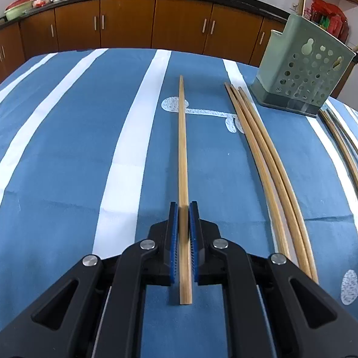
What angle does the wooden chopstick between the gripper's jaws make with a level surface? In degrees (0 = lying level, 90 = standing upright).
1 degree

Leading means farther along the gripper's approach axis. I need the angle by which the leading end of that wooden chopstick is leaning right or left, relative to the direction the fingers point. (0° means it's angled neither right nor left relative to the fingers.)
1 degree left

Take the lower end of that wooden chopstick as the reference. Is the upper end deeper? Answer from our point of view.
Yes

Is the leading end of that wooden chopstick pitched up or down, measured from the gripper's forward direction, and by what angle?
35 degrees up

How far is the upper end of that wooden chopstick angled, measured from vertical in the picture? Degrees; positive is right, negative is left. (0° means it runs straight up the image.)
-1

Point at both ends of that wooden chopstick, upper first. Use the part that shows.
(181, 75) and (186, 304)

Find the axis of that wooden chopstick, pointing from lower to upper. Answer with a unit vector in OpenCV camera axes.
(-0.01, -0.83, 0.55)

